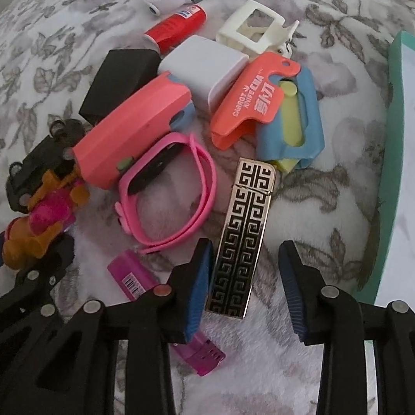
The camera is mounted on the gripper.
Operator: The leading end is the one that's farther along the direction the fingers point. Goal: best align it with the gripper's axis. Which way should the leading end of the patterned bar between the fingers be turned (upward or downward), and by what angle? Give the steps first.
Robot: Ends: upper (258, 161); lower (224, 314)
Axis, lower to upper (right, down, forward): x=0.25, y=-0.96, z=0.12
Fingers: x=0.14, y=-0.35, z=0.93
Result: turn it 60° down
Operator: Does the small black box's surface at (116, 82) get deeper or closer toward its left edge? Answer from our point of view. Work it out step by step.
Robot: Normal (right, down, forward): x=-0.16, y=-0.08, z=-0.98
Result: deeper
